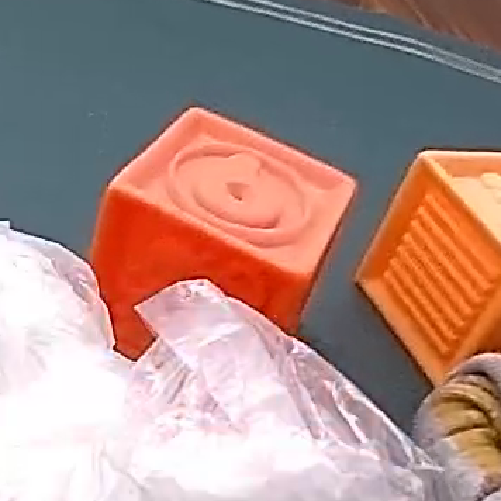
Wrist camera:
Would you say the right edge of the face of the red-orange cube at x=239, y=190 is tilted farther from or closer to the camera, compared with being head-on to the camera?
farther

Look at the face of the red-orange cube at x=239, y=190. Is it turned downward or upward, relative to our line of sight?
up

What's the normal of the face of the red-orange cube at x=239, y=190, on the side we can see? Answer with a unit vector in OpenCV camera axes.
(0.30, -0.74, -0.60)

